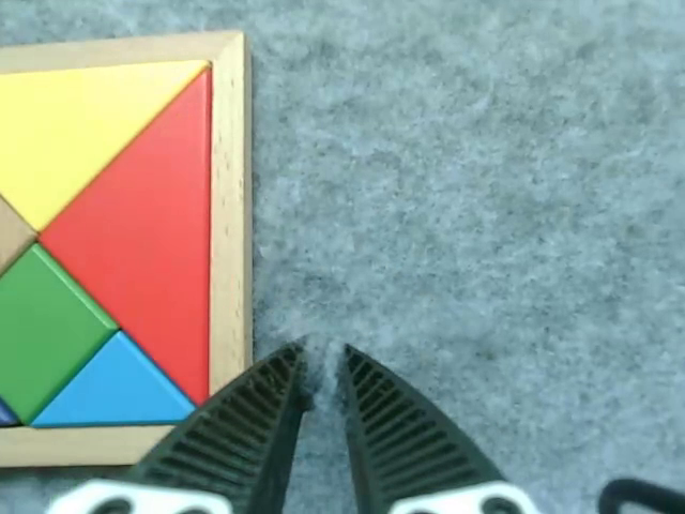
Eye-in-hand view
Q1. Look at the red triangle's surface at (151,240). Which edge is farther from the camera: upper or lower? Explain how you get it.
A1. Normal (right, down, forward): [-0.05, -0.15, -0.99]
Result: the upper edge

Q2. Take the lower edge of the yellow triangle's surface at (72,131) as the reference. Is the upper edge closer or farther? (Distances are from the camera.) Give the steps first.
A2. Normal (right, down, forward): [-0.06, -0.16, -0.99]
Result: farther

